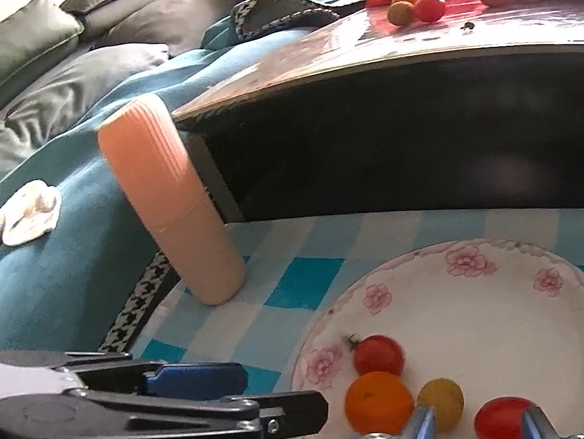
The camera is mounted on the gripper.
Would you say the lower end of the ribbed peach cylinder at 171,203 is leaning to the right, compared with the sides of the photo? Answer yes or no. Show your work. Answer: Ends: lower 230,297; upper 122,106
Result: yes
